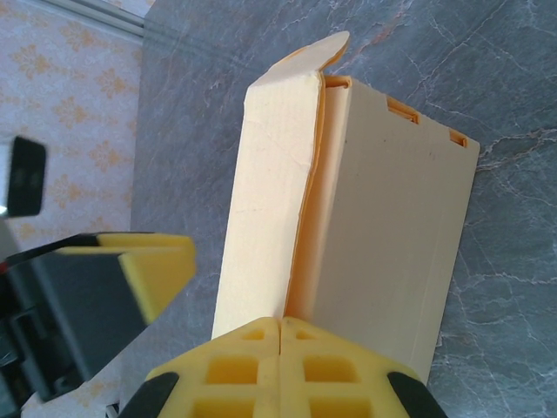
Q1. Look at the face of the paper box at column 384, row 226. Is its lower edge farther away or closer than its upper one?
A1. Farther away.

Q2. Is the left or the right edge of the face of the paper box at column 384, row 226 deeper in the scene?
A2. Right.

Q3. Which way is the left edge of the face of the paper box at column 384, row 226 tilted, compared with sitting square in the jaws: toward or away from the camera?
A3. Toward.

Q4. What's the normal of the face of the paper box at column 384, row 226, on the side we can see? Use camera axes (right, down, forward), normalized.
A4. (0.62, 0.19, -0.76)

